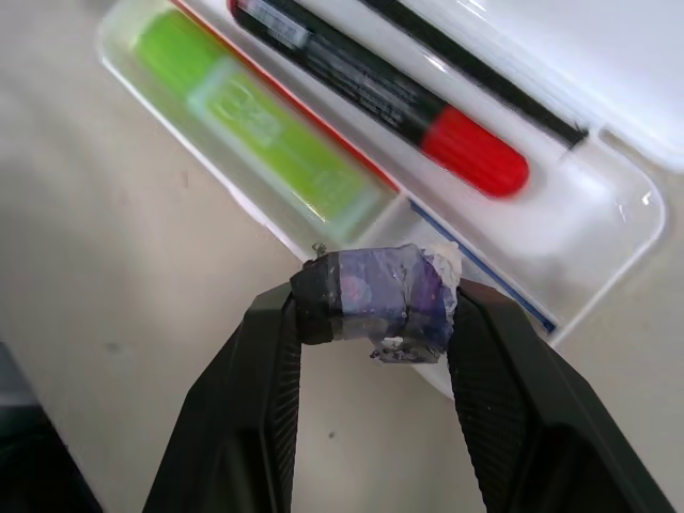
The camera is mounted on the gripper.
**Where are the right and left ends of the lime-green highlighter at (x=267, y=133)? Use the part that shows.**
(x=365, y=224) and (x=149, y=23)

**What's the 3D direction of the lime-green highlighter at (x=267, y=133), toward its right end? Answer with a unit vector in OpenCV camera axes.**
(0.70, 0.68, -0.22)

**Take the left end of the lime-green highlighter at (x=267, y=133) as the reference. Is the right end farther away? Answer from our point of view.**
nope

